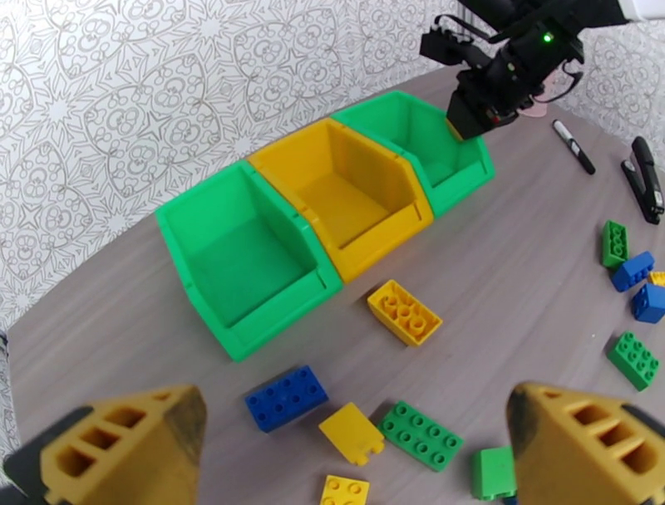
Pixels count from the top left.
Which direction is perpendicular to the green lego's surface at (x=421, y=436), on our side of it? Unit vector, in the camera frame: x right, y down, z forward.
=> [-0.12, -0.65, -0.75]
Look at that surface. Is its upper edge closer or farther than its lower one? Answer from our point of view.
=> farther
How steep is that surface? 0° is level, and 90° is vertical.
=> 2°
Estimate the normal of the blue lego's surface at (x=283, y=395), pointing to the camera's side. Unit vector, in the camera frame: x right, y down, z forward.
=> [-0.12, -0.61, -0.78]
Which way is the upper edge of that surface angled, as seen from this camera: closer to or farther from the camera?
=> farther from the camera
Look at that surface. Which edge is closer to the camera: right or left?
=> the right edge
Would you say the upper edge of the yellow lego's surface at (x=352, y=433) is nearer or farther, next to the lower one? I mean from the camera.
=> farther
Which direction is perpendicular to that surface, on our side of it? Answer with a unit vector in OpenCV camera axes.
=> [-0.12, -0.62, -0.78]
